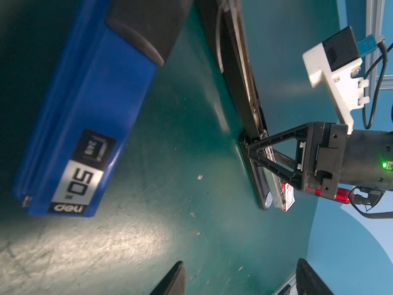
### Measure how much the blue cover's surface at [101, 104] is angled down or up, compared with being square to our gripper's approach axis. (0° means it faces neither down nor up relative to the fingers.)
2 deg down

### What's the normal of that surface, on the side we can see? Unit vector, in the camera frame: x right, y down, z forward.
(0.48, 0.29, -0.82)

